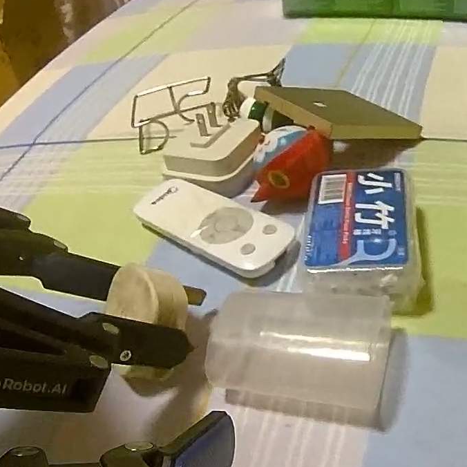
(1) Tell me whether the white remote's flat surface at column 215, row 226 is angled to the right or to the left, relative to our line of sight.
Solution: Left
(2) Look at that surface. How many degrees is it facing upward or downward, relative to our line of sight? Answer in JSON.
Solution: {"direction": "up", "degrees": 50}
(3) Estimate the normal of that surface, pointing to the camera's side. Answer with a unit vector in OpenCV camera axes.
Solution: [-0.25, -0.73, -0.64]
